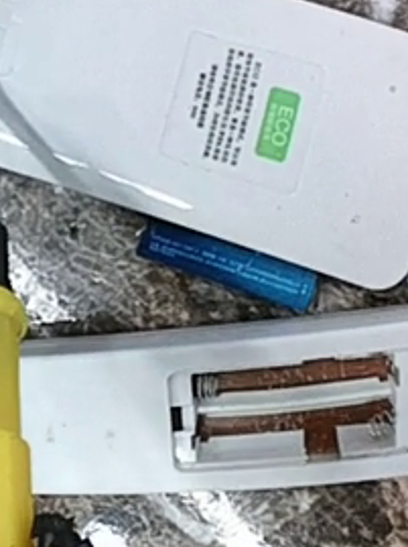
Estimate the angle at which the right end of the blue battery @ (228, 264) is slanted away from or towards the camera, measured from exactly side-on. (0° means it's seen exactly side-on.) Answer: 2 deg away
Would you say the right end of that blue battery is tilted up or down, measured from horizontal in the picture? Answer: down
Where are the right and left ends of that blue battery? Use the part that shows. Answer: (315, 295) and (141, 234)
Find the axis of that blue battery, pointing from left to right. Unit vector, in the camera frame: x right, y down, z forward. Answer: x=0.94, y=0.33, z=0.00
